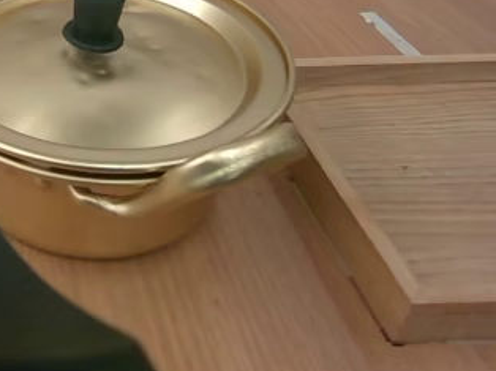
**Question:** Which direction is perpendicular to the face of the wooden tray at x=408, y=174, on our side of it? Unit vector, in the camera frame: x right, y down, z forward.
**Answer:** [0.23, -0.71, -0.67]

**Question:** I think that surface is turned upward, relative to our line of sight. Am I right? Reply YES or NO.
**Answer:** YES

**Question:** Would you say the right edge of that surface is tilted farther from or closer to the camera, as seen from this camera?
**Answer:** farther

